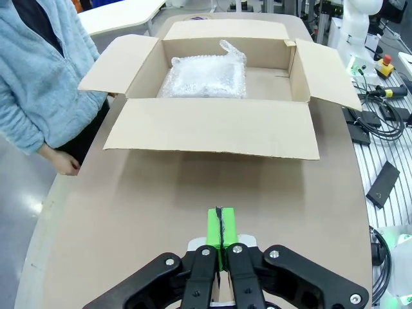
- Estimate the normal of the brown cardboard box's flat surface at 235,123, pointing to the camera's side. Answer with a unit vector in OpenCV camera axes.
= [-0.09, -0.60, -0.80]
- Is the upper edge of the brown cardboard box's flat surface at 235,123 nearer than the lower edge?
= No
